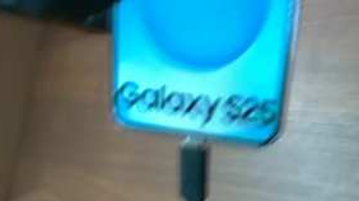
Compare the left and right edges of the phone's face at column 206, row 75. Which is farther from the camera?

left

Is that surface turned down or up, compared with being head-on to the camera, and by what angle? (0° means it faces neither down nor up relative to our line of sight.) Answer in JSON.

{"direction": "up", "degrees": 4}

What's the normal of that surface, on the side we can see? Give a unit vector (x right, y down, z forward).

x=-0.44, y=0.00, z=-0.90

